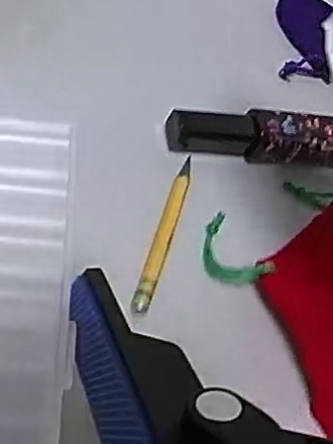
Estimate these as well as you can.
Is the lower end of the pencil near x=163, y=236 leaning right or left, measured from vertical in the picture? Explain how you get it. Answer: Ends: lower x=136, y=314; upper x=188, y=157
Result: left
